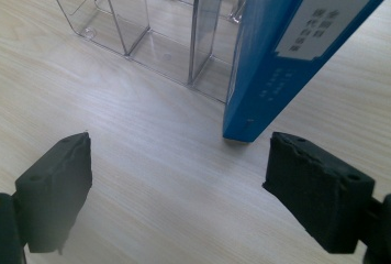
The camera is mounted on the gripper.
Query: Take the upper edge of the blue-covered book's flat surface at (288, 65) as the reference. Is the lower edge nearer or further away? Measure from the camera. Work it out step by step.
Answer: Normal (right, down, forward): (-0.14, 0.92, -0.36)
Result: Further away
